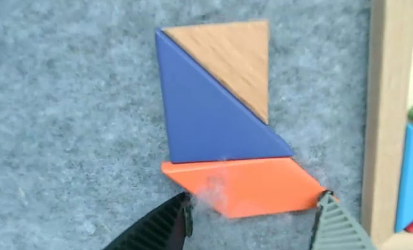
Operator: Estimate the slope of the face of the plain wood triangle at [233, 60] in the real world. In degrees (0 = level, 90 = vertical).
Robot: 2 deg.
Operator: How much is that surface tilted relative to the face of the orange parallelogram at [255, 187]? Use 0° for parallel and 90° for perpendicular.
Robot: 7 deg.
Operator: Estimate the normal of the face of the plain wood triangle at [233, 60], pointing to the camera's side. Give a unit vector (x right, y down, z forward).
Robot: (-0.03, 0.26, -0.96)
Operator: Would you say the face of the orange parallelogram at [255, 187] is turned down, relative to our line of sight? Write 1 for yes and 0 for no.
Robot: 1
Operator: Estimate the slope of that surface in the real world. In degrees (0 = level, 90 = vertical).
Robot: 5 deg.
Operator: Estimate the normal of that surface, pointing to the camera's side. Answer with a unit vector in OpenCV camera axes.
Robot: (0.01, 0.37, -0.93)
